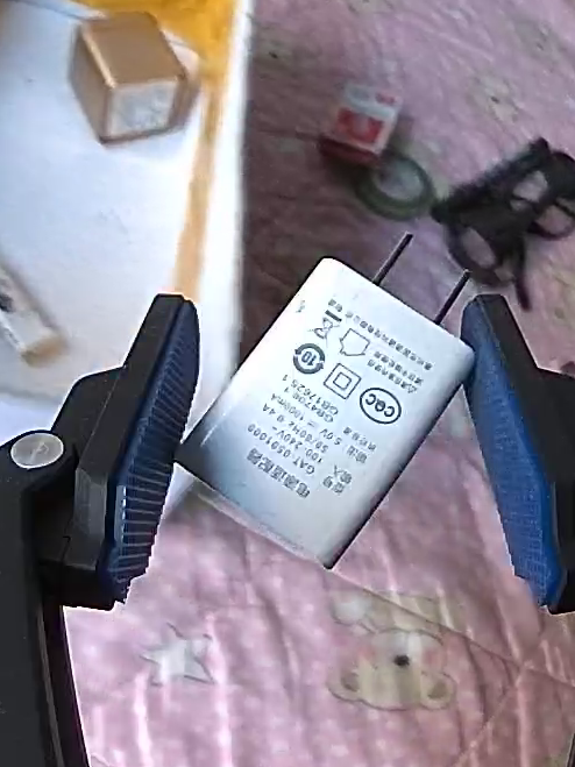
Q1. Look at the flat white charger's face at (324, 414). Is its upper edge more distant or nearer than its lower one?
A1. more distant

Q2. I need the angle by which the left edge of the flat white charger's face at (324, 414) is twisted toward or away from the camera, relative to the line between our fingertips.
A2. away by 1 degree

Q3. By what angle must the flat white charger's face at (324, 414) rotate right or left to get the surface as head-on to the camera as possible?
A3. 0 degrees

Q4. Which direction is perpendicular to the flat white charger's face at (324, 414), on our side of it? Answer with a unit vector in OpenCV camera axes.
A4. [-0.05, -0.23, -0.97]

